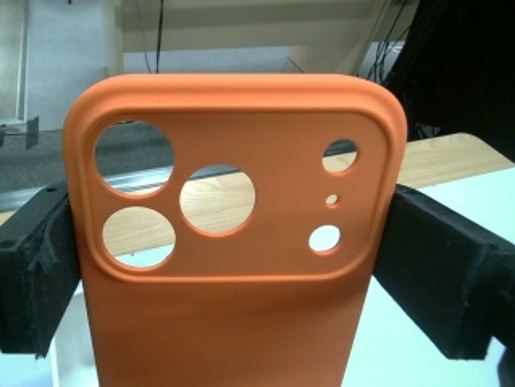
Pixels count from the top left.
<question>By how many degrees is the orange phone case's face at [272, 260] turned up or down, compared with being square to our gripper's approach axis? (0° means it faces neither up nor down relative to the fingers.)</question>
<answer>down by 4°</answer>
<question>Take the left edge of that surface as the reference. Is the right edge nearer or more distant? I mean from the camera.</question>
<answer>more distant</answer>
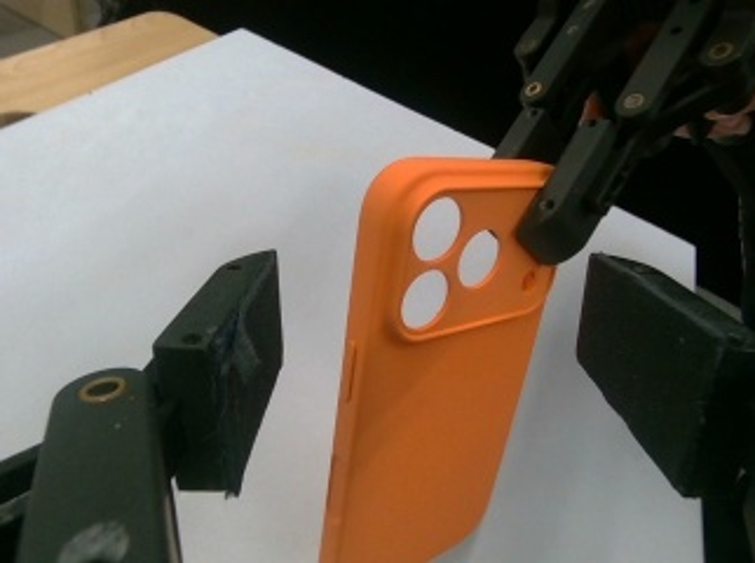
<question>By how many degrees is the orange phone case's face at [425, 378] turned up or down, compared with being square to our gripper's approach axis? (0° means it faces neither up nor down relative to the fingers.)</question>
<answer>down by 10°</answer>
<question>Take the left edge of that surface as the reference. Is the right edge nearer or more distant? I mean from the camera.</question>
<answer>more distant</answer>
